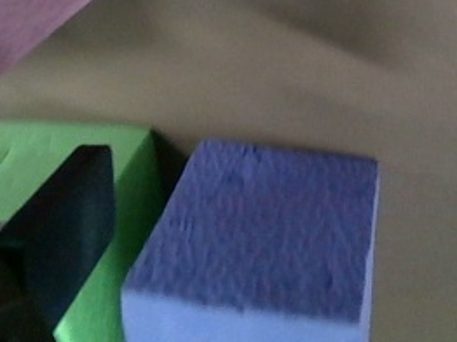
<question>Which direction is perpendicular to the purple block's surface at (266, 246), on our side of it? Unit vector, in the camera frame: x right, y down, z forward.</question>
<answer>(-0.02, -0.78, -0.62)</answer>
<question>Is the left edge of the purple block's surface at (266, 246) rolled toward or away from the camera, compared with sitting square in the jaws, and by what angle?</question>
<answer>5 degrees toward the camera</answer>
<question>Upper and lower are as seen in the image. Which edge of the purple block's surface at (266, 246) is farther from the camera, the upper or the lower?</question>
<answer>the upper edge</answer>
